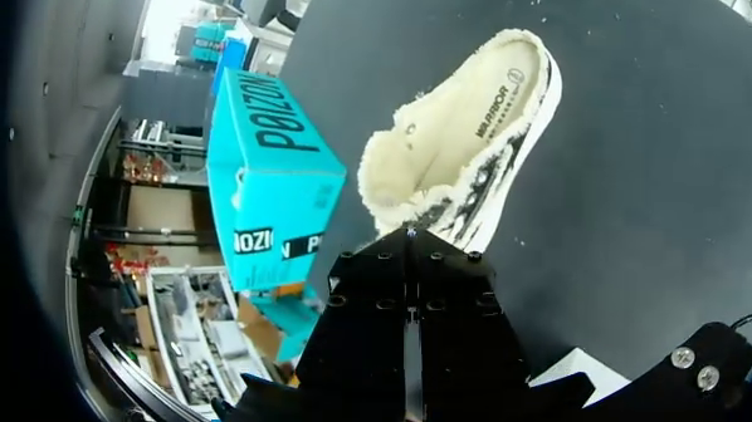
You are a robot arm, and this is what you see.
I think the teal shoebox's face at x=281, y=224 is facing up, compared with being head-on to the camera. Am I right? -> nope
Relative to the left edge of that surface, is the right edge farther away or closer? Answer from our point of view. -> farther away
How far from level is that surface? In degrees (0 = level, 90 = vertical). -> 90°
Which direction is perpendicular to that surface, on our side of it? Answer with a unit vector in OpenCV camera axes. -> (0.56, 0.65, -0.51)
